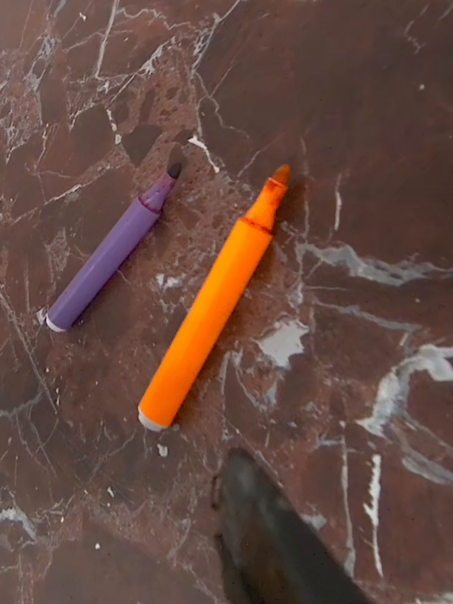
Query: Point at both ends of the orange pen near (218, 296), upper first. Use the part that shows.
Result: (288, 166) and (146, 427)
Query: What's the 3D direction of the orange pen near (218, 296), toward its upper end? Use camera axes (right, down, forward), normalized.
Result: x=0.49, y=-0.83, z=-0.27
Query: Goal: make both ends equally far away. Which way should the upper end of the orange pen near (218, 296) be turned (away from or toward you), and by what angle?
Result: Turn it away from me by 17°
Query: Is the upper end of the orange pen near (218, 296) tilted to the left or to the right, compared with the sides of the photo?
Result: Right
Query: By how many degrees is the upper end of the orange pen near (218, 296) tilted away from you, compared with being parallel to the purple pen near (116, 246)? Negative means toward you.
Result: 9
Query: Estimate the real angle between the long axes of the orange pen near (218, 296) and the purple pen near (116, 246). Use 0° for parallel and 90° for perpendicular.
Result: 17°
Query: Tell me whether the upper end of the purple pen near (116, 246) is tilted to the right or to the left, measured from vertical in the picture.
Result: Right
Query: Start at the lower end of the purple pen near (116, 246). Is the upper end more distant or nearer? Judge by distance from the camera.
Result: Nearer
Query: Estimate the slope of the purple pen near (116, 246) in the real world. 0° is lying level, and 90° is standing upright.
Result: 1°
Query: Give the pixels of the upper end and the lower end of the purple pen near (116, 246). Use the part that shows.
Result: (181, 165) and (51, 328)
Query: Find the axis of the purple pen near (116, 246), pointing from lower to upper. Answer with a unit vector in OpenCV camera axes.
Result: x=0.65, y=-0.63, z=-0.41
